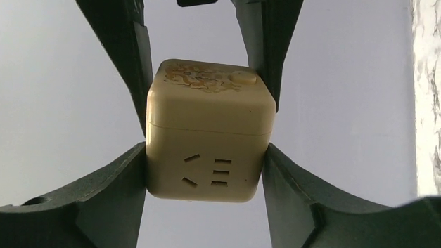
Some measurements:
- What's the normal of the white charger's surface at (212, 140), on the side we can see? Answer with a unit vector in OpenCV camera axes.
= [0.09, 0.42, -0.91]
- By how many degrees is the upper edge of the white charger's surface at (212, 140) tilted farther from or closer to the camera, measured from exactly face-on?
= 28° closer
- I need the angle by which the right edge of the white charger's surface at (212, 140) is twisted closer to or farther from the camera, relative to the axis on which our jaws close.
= 4° farther
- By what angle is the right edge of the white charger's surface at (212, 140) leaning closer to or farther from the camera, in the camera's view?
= 4° farther
